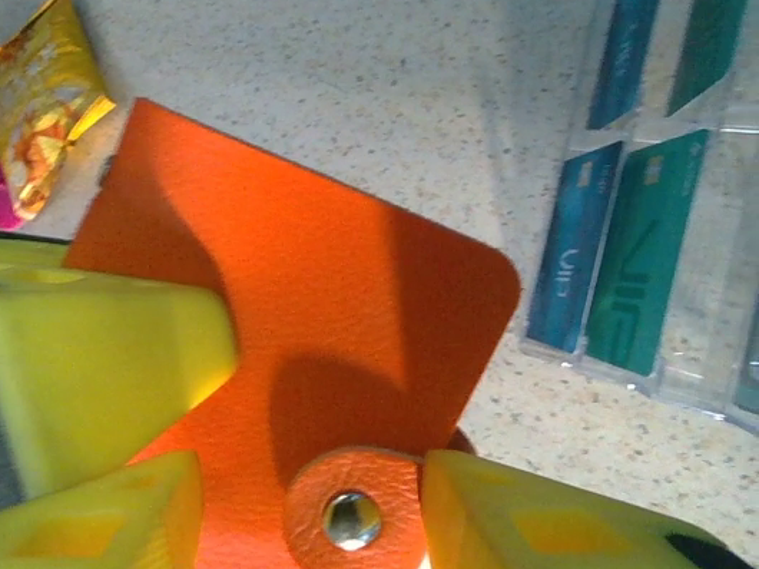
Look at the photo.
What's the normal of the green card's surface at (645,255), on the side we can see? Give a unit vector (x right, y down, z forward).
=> x=-0.96, y=-0.22, z=-0.17
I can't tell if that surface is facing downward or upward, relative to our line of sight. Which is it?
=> Up.
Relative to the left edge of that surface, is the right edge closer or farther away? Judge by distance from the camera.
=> Closer.
